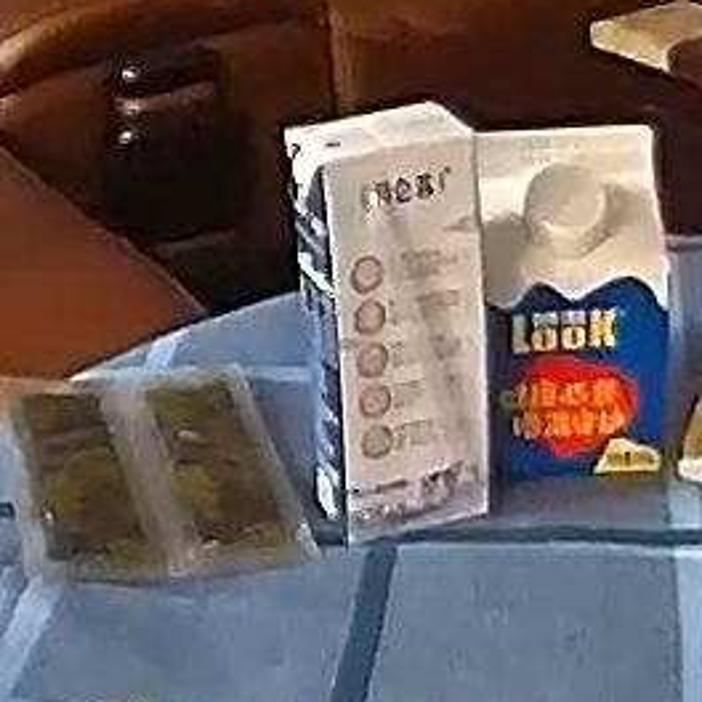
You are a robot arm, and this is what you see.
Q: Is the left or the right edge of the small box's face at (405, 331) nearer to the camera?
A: Left.
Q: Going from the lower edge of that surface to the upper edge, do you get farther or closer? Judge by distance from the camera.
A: Closer.
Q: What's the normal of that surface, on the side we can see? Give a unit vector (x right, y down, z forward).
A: x=0.32, y=0.36, z=-0.88
